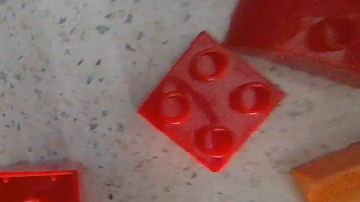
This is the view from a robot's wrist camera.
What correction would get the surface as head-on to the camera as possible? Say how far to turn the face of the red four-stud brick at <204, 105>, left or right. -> turn it 11 degrees left
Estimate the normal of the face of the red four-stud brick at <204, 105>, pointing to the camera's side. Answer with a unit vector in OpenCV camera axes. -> [0.12, -0.06, -0.99]
